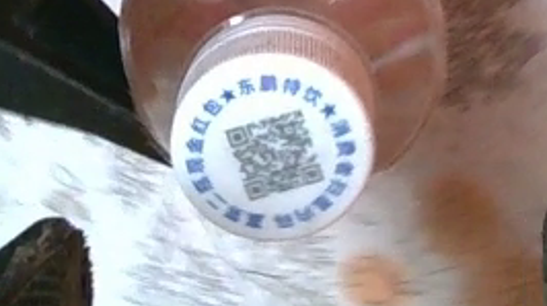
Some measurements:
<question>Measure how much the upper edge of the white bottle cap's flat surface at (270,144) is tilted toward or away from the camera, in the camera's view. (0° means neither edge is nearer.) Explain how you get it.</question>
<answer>Normal (right, down, forward): [0.00, 0.46, -0.89]
Result: 27 deg toward.</answer>
